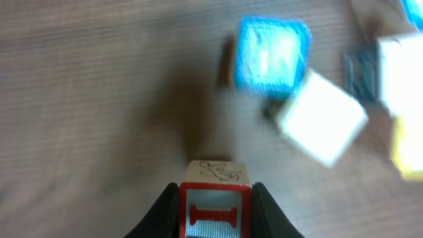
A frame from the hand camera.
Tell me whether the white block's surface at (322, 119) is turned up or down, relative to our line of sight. Down.
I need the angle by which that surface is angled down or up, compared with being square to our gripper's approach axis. 15 degrees up.
